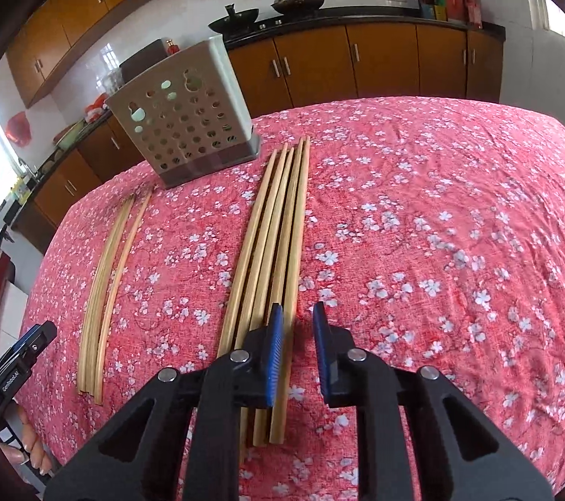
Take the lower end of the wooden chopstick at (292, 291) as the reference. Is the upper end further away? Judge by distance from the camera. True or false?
true
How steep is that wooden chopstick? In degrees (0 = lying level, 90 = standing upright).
1 degree
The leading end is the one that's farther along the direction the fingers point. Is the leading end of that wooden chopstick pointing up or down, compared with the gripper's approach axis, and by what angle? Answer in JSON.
{"direction": "up", "degrees": 42}
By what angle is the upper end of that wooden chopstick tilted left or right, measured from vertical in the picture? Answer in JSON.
{"direction": "right", "degrees": 6}
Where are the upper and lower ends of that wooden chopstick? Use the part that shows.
(307, 136) and (277, 443)
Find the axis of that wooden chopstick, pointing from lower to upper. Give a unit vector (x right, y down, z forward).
x=0.11, y=-0.83, z=0.54
